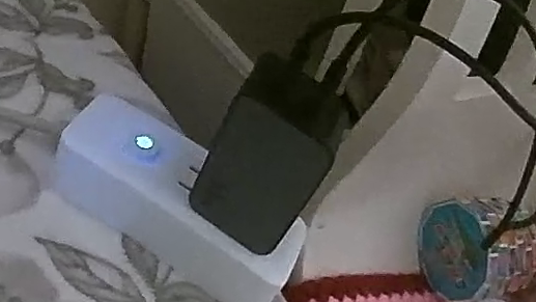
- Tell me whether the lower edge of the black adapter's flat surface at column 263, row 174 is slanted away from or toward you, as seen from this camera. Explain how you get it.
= Normal (right, down, forward): x=-0.28, y=0.54, z=-0.79
Result: Away.
